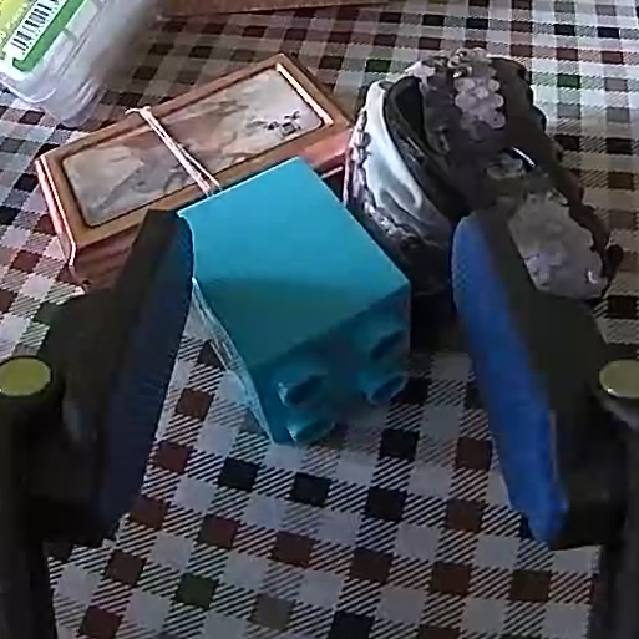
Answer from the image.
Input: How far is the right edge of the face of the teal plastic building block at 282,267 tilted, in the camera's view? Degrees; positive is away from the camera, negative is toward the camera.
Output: -10
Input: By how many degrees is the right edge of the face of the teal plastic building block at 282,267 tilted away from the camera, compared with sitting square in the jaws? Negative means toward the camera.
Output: -6
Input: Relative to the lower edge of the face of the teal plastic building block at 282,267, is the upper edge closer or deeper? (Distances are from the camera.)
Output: deeper
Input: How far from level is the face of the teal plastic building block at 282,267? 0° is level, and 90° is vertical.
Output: 1 deg
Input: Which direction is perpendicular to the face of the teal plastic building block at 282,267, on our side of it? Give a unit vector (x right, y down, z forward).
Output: x=-0.11, y=-0.53, z=-0.84
